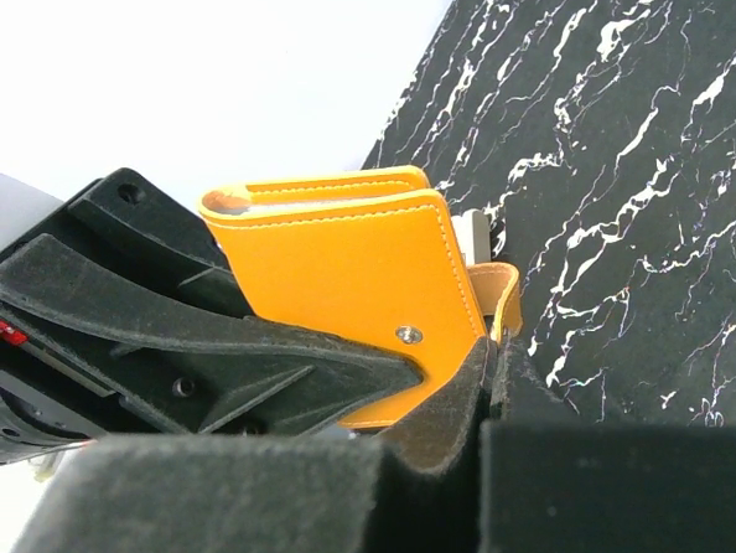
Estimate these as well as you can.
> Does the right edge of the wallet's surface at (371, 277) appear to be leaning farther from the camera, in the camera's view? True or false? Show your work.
Normal (right, down, forward): [-0.30, 0.64, -0.71]
Result: False
